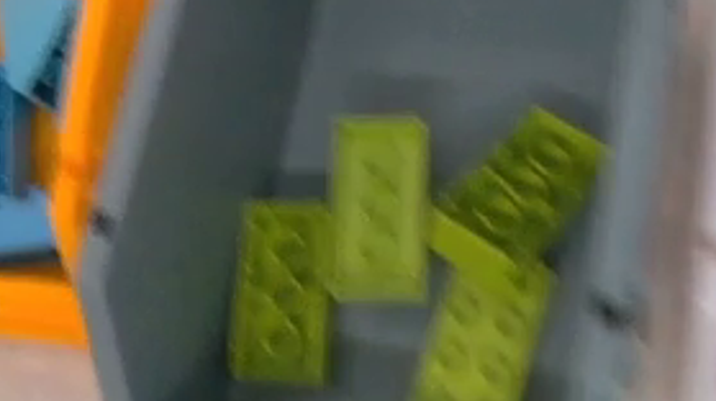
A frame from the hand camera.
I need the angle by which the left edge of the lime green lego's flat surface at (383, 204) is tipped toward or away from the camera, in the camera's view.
8° away from the camera

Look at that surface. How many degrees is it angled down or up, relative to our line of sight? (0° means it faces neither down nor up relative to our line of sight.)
15° up

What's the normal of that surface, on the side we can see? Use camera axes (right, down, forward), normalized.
x=-0.15, y=-0.27, z=-0.95

